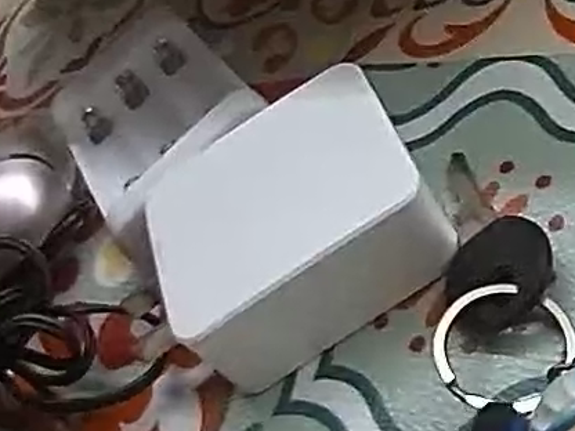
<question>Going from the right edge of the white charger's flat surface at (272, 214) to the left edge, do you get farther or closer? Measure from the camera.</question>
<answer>Farther.</answer>
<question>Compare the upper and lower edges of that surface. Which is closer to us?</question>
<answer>The lower edge.</answer>
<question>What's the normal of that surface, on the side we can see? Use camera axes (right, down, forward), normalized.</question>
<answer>[-0.48, -0.55, -0.68]</answer>
